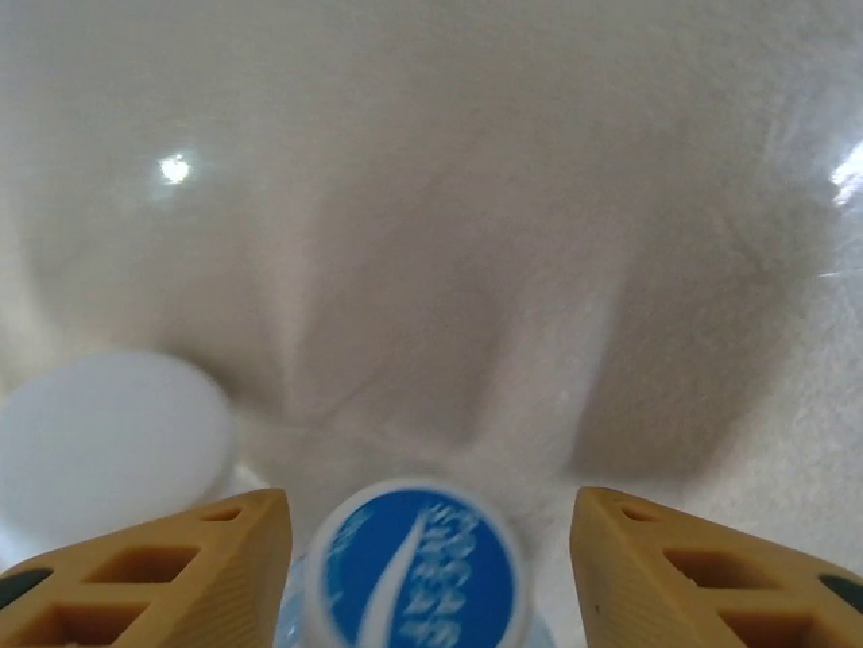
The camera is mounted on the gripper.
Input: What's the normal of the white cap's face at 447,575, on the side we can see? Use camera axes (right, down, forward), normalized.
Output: (0.21, -0.65, -0.73)
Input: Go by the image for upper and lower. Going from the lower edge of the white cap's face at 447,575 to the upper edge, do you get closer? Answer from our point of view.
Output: no
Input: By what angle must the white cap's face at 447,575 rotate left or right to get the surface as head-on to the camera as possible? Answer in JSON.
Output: {"turn": "left", "degrees": 14}
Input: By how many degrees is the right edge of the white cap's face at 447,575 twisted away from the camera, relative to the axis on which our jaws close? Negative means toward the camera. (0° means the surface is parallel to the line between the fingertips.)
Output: 12
